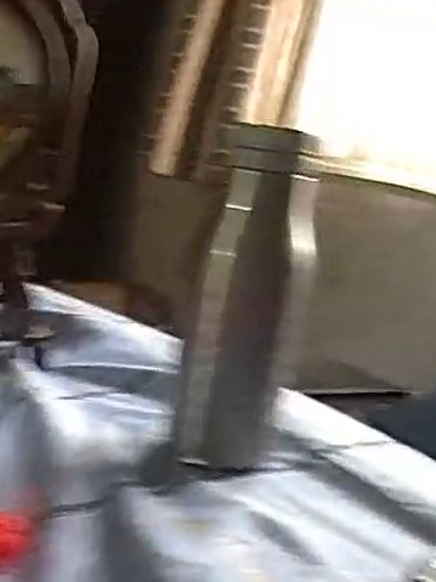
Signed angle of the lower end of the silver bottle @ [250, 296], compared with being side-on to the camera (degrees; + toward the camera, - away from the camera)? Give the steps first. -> Ends: lower [215, 468]; upper [292, 129]
Axis, upper to lower (right, down, forward): [-0.18, 0.98, 0.11]
Result: -7
